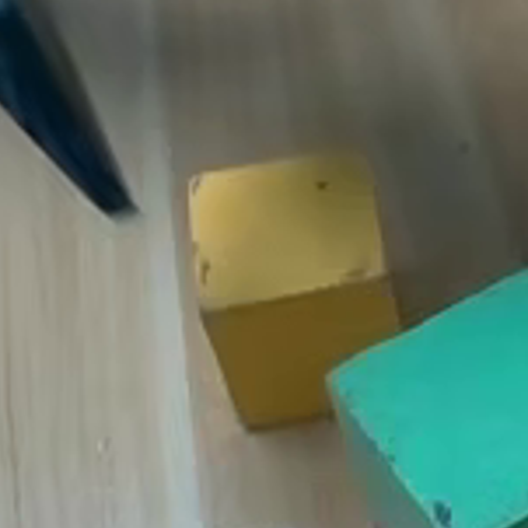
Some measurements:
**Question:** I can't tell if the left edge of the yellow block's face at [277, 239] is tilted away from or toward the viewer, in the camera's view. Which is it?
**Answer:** Away from the viewer

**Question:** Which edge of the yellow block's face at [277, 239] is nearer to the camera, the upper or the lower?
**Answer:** The lower edge

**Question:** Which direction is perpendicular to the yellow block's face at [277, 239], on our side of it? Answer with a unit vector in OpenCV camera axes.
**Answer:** (-0.23, -0.69, -0.69)

